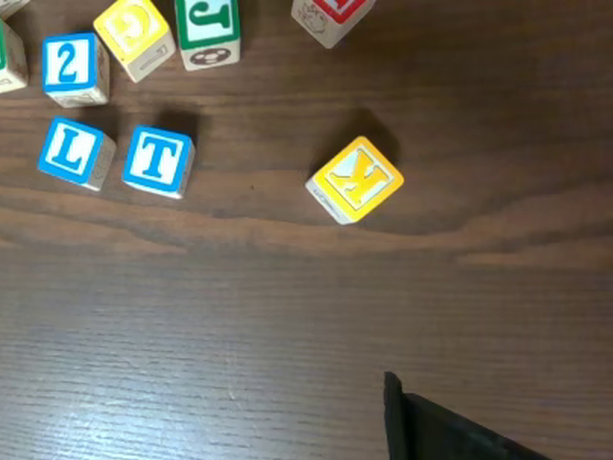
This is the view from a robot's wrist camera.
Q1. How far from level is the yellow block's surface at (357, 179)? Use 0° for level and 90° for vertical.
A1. 1 deg

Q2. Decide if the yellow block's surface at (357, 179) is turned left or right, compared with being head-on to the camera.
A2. right

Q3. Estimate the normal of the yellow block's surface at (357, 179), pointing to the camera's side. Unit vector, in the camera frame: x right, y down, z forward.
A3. x=0.13, y=-0.02, z=-0.99

